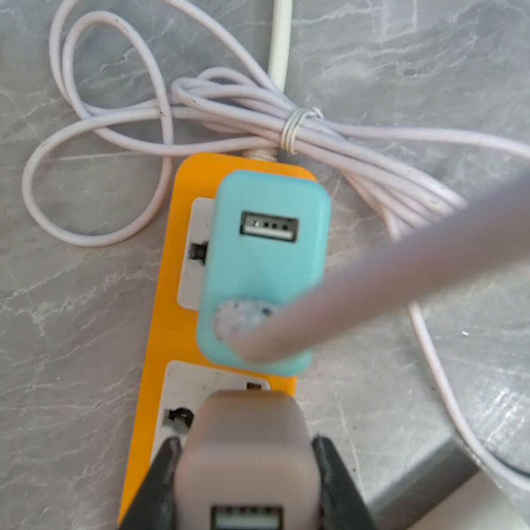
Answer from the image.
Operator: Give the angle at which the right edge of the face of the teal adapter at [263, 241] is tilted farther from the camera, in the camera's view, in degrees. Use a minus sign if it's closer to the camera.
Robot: -6
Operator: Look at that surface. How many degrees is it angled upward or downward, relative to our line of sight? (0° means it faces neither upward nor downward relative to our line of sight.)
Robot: downward by 3°
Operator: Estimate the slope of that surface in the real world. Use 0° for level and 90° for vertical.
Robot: 5°
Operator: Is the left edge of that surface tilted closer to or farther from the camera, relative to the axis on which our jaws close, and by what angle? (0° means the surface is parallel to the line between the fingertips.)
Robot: farther from the camera by 7°
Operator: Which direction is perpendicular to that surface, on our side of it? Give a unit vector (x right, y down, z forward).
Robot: (-0.10, 0.10, -0.99)
